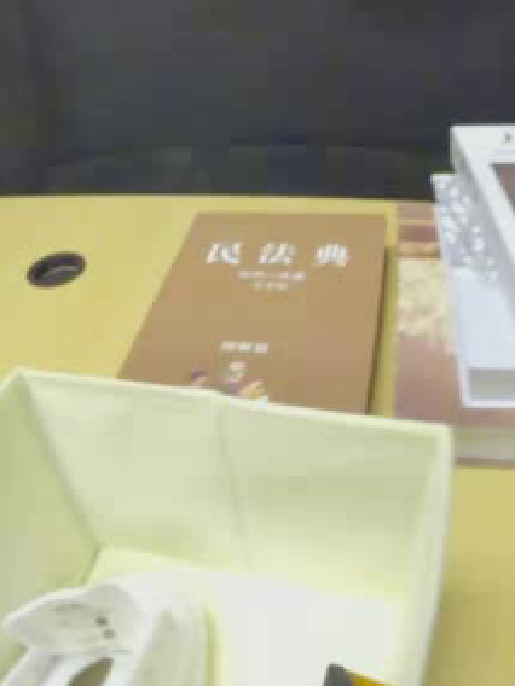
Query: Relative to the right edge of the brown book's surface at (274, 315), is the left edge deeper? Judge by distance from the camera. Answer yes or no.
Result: Yes.
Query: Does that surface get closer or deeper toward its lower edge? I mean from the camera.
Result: Closer.
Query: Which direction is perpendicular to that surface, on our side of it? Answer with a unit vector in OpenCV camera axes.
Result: (-0.14, -0.74, -0.66)
